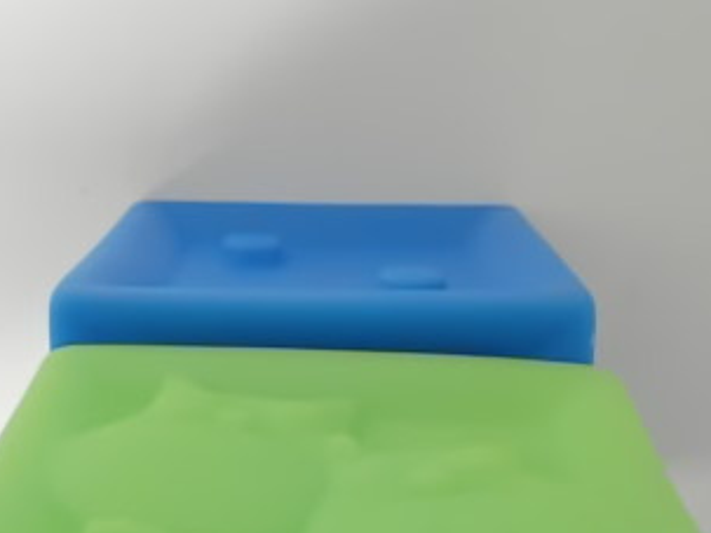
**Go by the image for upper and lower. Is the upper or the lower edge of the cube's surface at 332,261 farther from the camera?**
The upper edge

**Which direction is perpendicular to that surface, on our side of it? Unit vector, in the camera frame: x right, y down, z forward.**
x=0.03, y=-0.98, z=-0.22

